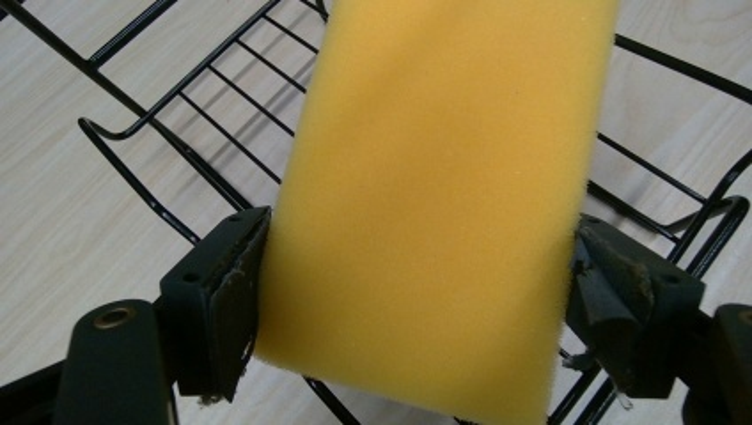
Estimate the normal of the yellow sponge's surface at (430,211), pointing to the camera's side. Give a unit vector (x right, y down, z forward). (-0.08, -0.10, -0.99)
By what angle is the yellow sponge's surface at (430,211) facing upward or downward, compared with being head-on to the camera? upward by 6 deg
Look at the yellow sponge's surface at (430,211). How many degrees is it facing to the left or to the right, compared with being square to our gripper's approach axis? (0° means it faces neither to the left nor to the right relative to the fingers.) to the left by 5 deg
